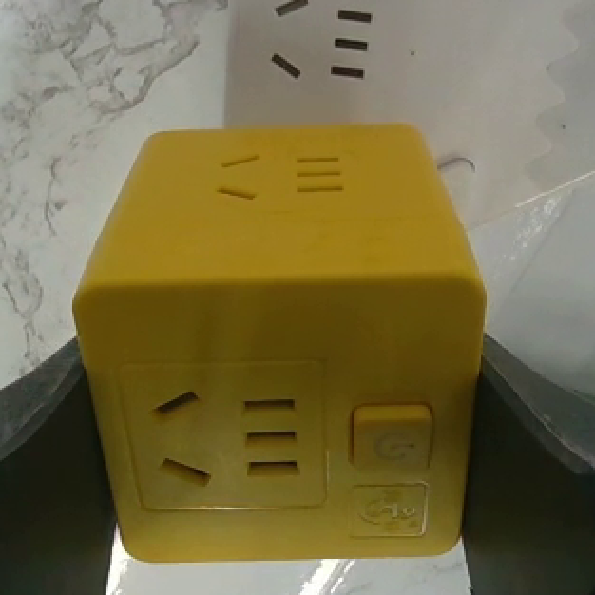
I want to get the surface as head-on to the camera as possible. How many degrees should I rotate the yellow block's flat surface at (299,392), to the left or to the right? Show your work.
Normal (right, down, forward): (0.02, 0.50, -0.86)
Result: Turn it left by 1 degree
